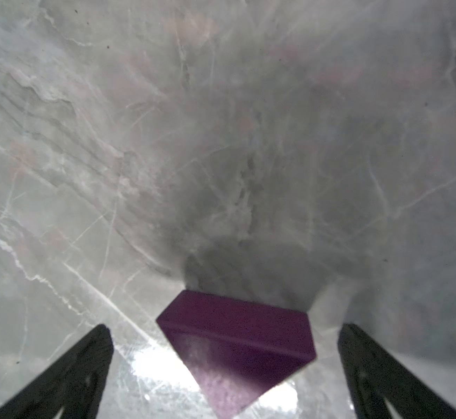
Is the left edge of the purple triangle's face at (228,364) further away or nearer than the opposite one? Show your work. Normal (right, down, forward): (-0.20, 0.21, -0.96)
Result: further away
